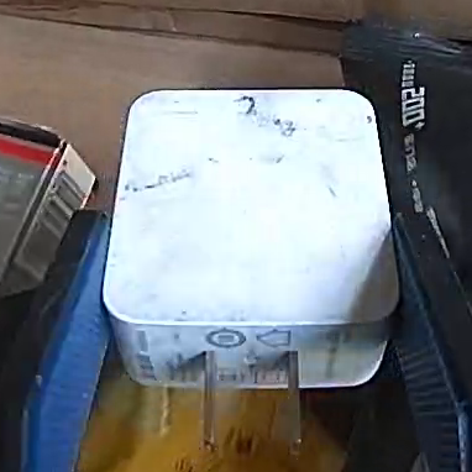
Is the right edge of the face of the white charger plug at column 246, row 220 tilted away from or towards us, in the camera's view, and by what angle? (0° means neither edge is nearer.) 1 degree towards.
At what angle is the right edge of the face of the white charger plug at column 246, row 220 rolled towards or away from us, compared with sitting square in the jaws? 1 degree towards.
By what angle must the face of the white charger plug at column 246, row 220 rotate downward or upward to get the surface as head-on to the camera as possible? Turn it 30 degrees down.
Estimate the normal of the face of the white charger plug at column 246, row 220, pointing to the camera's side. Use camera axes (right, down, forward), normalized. [-0.03, -0.48, -0.88]
